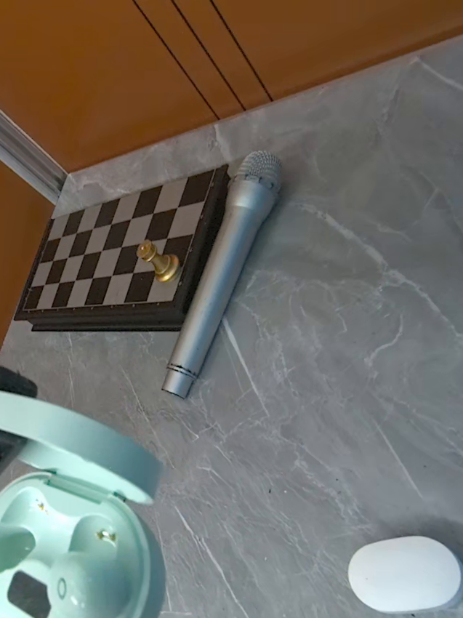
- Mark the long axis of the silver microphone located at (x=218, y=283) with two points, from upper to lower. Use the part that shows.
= (x=269, y=152) and (x=174, y=394)
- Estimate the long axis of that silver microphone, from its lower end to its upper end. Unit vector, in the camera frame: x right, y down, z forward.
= x=0.34, y=-0.91, z=0.24
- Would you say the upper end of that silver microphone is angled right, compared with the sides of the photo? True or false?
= True.
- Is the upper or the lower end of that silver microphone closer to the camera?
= Lower.
